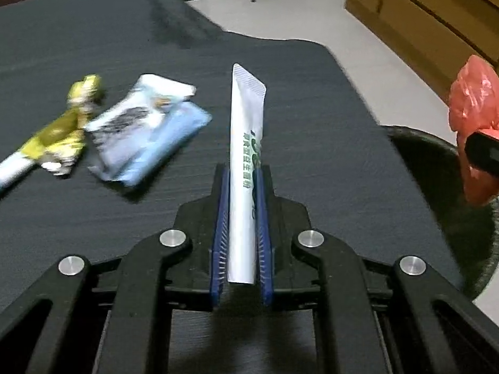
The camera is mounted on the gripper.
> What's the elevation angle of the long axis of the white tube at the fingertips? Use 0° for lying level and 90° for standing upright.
1 degree
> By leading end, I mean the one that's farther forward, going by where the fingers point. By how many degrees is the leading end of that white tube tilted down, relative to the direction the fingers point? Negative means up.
-25
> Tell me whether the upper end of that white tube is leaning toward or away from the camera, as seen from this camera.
away
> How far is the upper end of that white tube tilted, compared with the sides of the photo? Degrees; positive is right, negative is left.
2
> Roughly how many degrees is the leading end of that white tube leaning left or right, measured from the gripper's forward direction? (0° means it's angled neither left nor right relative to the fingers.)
right by 3 degrees
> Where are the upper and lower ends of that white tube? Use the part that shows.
(249, 64) and (239, 283)
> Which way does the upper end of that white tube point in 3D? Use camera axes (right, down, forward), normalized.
[0.02, -0.83, 0.55]
